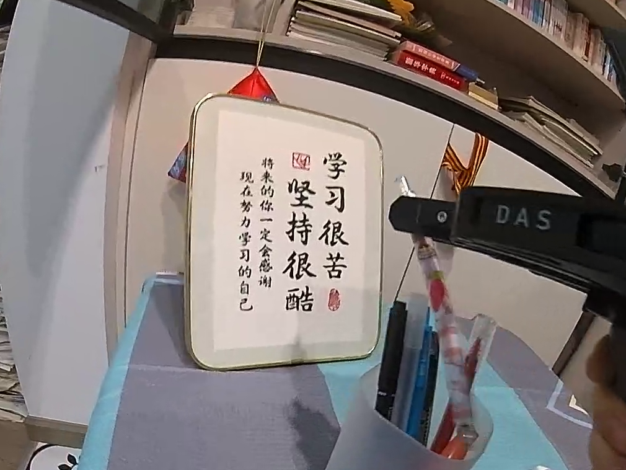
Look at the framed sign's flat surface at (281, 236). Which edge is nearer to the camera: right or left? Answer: The left edge.
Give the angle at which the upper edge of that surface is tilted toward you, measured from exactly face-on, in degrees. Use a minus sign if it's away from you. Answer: -7
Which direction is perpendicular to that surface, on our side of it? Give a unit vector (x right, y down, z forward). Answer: (0.51, -0.11, -0.85)
